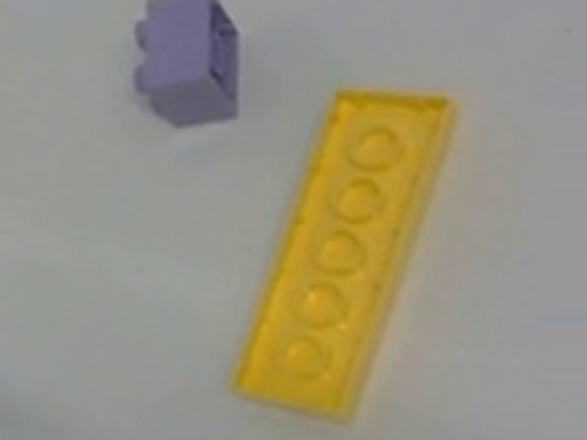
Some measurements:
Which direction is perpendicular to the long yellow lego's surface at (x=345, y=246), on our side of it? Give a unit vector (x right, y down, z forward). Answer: (-0.28, -0.35, -0.89)
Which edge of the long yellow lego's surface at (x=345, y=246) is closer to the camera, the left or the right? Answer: Right.
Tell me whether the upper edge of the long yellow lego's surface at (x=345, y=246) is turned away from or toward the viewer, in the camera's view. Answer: Away.
